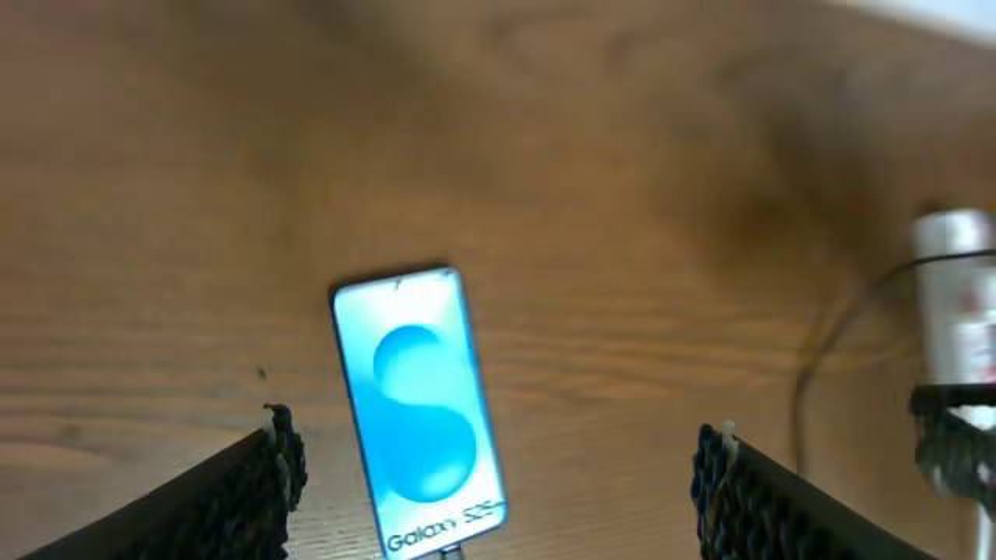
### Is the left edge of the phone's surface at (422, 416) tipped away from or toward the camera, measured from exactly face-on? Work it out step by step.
Normal (right, down, forward): (0.35, -0.06, -0.94)
Result: toward

